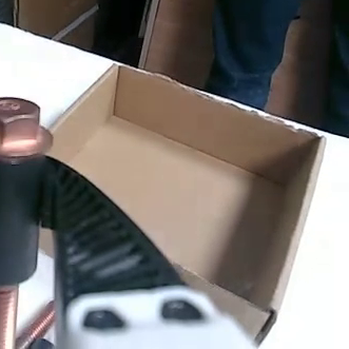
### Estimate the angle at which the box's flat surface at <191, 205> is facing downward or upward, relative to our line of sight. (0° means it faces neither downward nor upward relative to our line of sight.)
43° upward.

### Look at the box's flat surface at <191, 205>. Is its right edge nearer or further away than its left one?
Further away.

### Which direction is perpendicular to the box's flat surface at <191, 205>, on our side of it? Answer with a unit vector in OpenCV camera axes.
x=0.23, y=-0.70, z=-0.68

